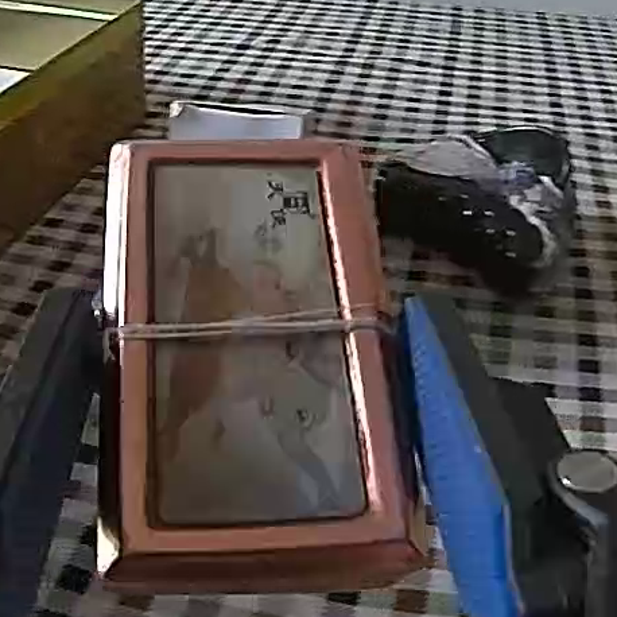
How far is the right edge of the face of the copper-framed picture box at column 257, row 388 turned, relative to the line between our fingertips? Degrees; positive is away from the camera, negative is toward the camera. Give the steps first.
Normal (right, down, forward): (0.08, -0.47, -0.88)
Line between the fingertips: (1.00, -0.01, 0.08)
Result: 0
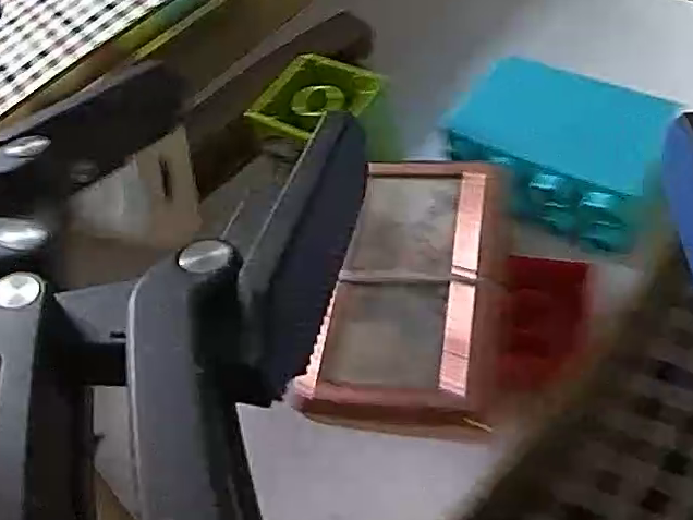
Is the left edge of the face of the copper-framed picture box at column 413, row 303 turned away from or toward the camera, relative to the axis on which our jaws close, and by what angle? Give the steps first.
Normal (right, down, forward): (-0.26, -0.51, -0.82)
Line between the fingertips: (0.97, 0.06, -0.24)
Result: Away by 5°.
